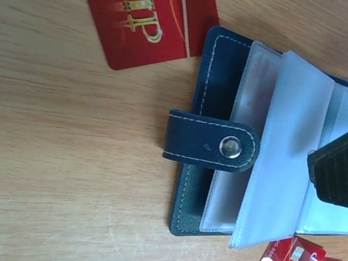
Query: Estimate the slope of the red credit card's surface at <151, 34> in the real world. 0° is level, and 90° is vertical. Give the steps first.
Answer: Normal (right, down, forward): [0.31, 0.14, -0.94]
Up: [0.31, 0.14, -0.94]
Result: 0 degrees.
